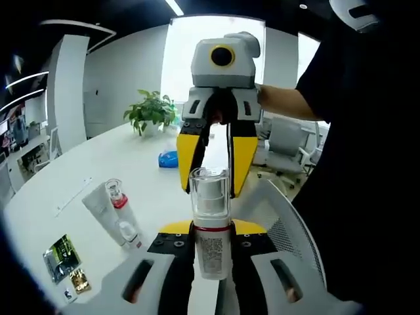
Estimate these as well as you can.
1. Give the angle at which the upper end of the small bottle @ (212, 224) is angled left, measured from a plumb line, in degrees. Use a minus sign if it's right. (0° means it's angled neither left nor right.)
11
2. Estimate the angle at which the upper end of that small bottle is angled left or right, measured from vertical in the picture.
3 degrees left
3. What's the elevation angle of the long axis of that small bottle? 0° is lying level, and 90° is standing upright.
66 degrees
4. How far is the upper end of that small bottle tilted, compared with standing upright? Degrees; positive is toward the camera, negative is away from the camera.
-22
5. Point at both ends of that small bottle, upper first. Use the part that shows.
(210, 167) and (215, 279)
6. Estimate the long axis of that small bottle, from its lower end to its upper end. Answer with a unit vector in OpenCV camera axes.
x=-0.04, y=-1.00, z=-0.05
